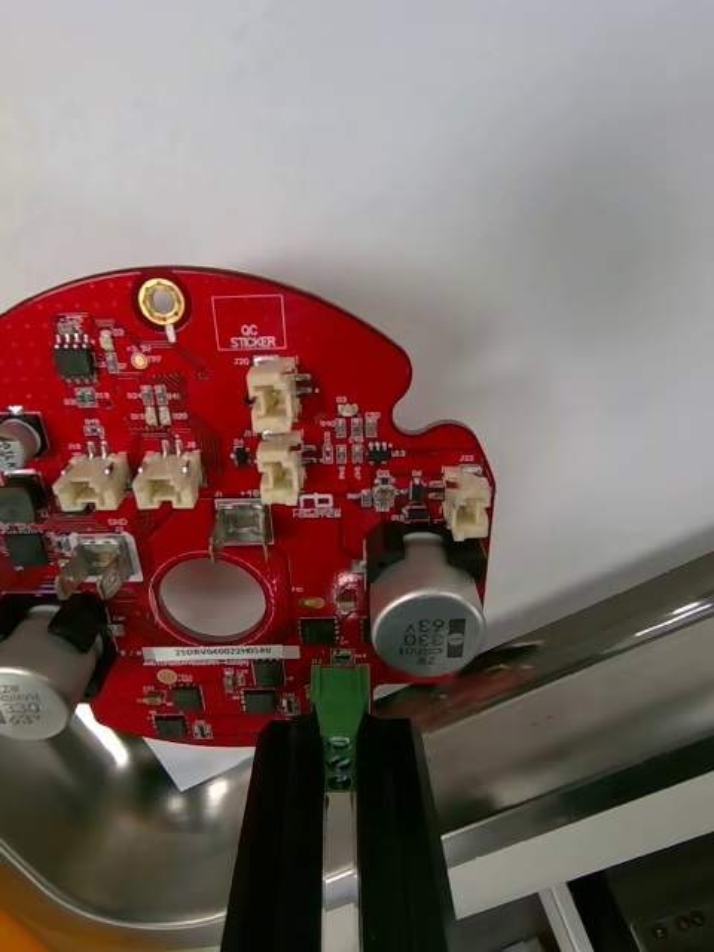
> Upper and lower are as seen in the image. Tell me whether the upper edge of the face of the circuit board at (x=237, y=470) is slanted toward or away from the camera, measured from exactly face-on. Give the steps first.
Normal (right, down, forward): (0.06, 0.47, -0.88)
Result: Toward the camera
